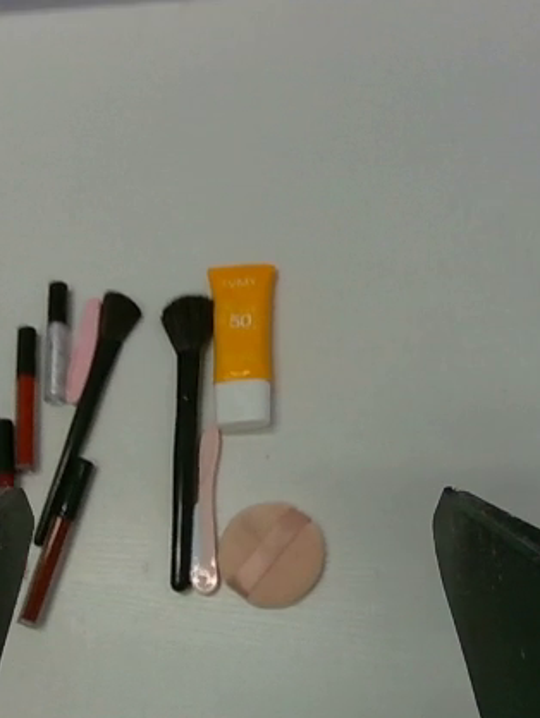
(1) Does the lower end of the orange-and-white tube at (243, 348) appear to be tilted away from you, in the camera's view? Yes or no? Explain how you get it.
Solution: Ends: lower (243, 432); upper (242, 263)
Axis, upper to lower (right, down, forward): [0.03, 0.89, -0.45]
Result: no
